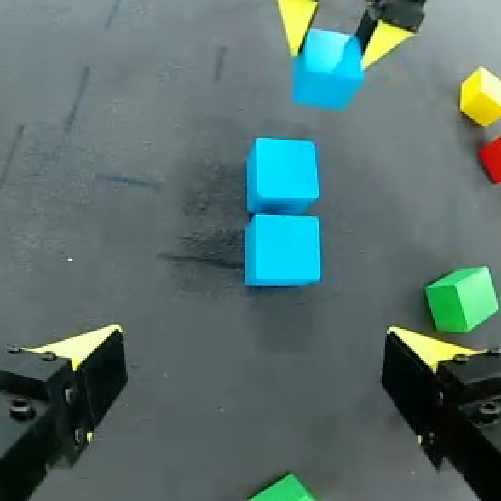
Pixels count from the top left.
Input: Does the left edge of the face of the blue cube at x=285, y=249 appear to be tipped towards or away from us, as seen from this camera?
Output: towards
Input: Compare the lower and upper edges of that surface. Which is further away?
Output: upper
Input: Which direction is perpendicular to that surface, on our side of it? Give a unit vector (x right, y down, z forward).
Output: [0.18, -0.17, -0.97]
